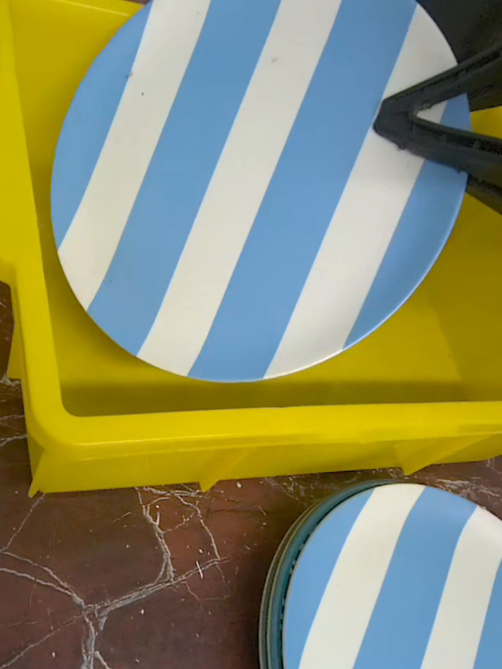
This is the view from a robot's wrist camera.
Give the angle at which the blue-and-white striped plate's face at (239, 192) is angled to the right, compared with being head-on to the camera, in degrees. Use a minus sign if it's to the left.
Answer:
4
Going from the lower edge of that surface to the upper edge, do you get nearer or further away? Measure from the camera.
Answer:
Further away.
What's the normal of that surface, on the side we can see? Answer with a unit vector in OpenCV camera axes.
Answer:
[0.10, -0.28, -0.96]
